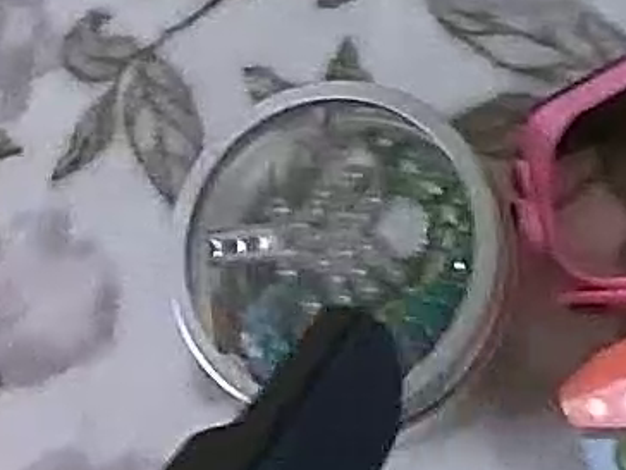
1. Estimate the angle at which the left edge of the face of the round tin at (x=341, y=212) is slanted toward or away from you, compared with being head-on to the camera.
Away from me by 17°
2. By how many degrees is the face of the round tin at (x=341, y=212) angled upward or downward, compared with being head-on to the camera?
Upward by 16°
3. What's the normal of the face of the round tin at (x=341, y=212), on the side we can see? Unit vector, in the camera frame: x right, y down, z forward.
[-0.30, -0.25, -0.92]
